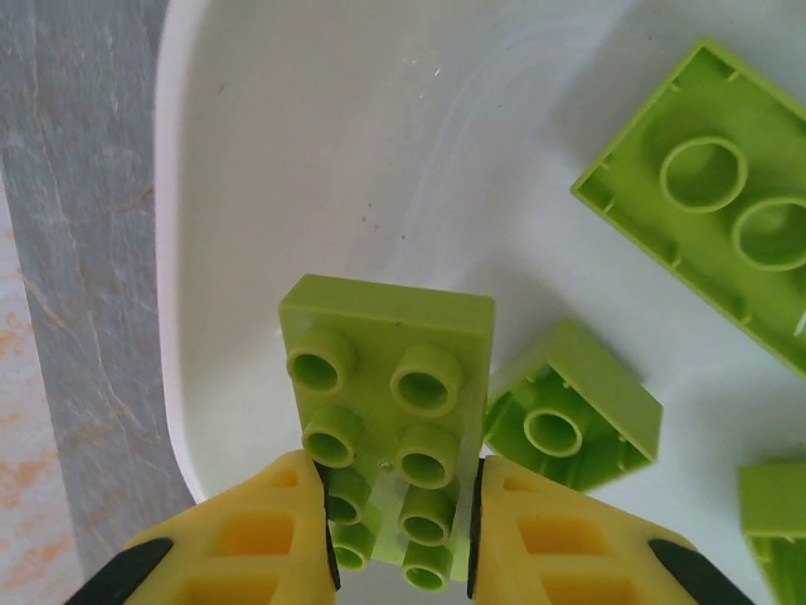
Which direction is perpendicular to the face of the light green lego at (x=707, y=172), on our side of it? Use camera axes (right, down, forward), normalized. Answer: (-0.49, 0.46, -0.74)
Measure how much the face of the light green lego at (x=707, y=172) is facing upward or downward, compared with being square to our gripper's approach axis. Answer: Down by 5°.
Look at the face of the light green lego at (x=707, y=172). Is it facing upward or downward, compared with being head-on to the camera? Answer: Down.
